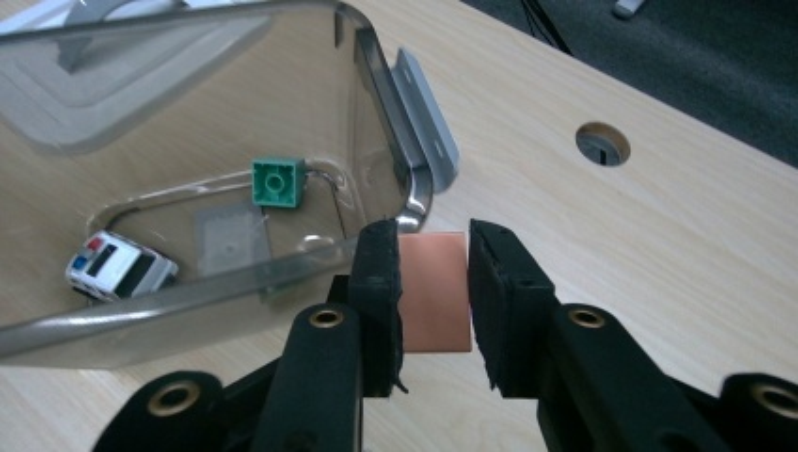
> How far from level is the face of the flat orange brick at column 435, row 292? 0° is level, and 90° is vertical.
14°
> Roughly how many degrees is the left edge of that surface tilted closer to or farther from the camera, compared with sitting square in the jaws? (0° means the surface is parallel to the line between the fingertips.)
4° farther
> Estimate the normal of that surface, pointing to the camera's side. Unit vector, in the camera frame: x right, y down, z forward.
(-0.06, -0.24, -0.97)
